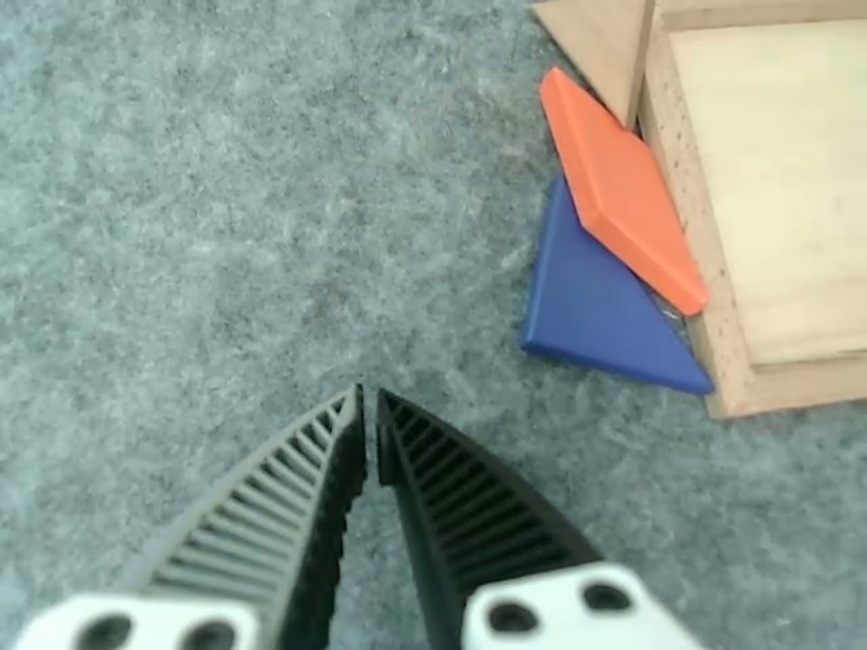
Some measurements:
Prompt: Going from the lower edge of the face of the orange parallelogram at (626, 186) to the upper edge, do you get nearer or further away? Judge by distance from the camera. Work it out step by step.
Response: Normal (right, down, forward): x=0.49, y=-0.37, z=-0.79
Result: further away

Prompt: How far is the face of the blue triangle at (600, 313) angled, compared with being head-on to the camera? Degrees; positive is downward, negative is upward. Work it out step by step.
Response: Normal (right, down, forward): x=0.16, y=-0.16, z=-0.97
Result: -11

